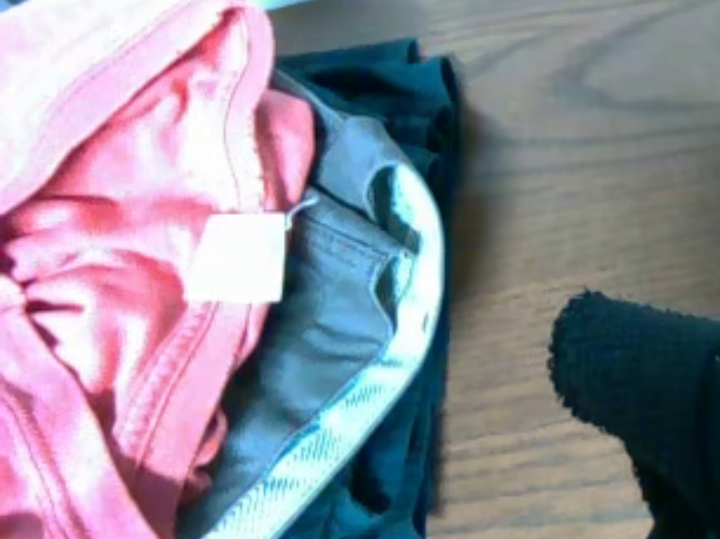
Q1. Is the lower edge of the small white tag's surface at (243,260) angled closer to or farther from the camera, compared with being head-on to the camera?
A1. closer

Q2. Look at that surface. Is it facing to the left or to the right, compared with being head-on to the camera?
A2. left

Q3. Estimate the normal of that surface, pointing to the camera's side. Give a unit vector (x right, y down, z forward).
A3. (-0.44, -0.16, -0.88)

